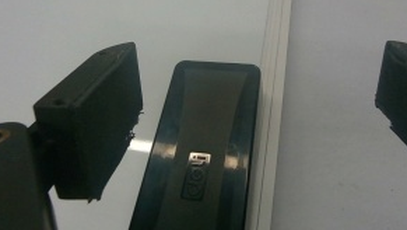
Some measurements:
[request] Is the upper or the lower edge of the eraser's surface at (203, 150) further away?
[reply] upper
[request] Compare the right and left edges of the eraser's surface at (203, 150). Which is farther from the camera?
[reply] left
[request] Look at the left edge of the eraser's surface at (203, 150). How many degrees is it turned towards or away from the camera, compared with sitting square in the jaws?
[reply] away by 3°
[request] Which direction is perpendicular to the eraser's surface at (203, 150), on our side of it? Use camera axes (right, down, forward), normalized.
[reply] [-0.13, -0.41, -0.90]
